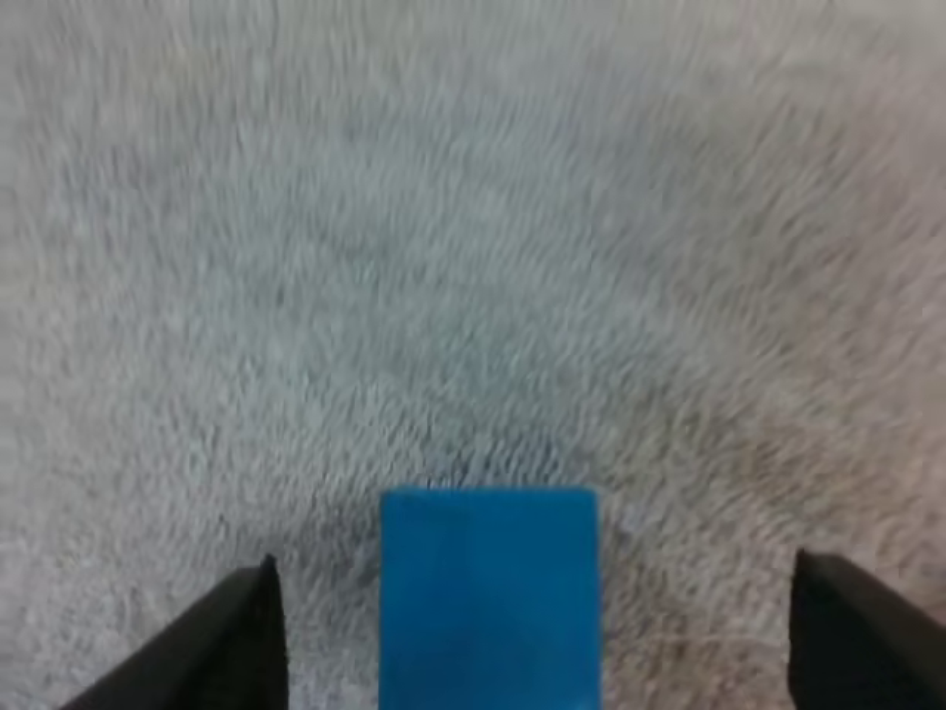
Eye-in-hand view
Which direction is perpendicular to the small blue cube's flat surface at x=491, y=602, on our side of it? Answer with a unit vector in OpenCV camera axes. (0.00, -0.15, -0.99)
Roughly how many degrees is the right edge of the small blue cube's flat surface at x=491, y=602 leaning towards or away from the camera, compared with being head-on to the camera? Away from the camera by 1°
